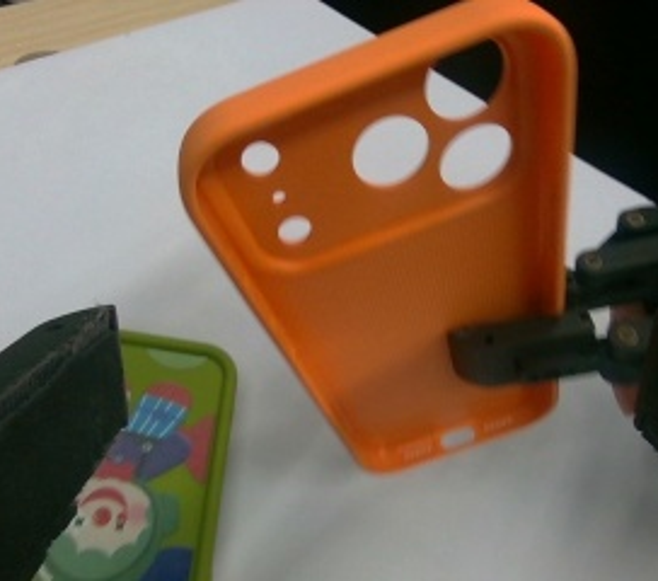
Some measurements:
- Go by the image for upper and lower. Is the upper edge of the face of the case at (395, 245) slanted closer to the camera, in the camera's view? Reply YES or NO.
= YES
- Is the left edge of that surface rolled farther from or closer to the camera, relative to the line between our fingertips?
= closer
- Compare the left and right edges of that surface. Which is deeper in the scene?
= right
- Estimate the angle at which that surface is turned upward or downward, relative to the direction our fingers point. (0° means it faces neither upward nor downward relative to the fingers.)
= 28 deg down
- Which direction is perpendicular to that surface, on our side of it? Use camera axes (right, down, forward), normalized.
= [0.17, 0.70, -0.69]
